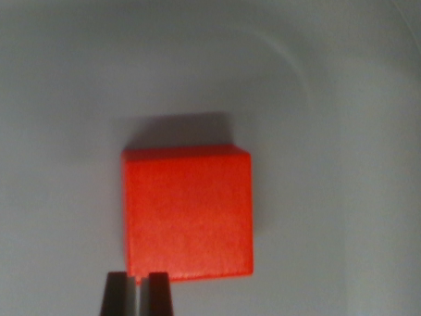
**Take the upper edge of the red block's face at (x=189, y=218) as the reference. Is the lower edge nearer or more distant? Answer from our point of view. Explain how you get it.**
Normal (right, down, forward): x=0.22, y=0.18, z=-0.96
Result: more distant

